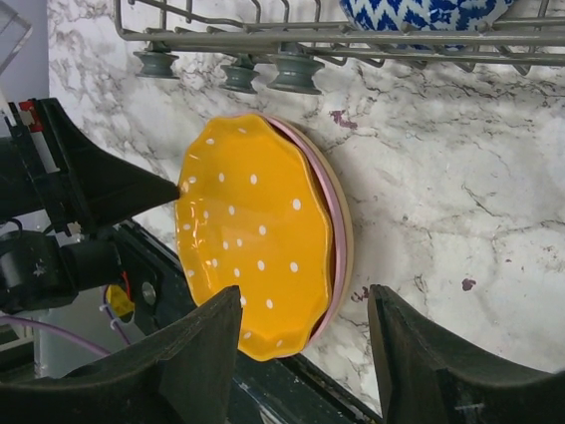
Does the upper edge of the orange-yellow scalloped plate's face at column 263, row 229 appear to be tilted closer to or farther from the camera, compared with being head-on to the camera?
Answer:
Closer
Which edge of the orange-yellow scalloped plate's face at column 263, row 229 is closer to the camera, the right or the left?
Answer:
Right
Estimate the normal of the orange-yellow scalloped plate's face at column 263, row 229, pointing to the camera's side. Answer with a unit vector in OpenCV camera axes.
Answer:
(-0.71, 0.12, -0.70)
